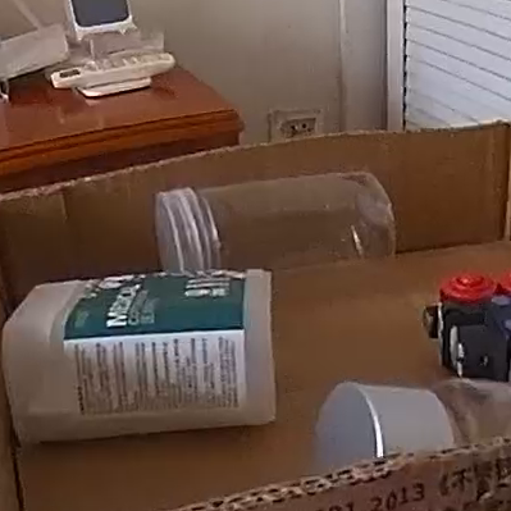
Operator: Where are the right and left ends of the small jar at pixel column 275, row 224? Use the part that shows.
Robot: column 393, row 212 and column 157, row 241
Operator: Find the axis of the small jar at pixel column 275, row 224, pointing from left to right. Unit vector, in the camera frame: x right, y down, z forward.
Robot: (0.96, -0.14, 0.26)
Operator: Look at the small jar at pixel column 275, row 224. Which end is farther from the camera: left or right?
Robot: right
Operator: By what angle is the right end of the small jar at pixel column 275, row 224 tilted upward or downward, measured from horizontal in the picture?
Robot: up by 7°
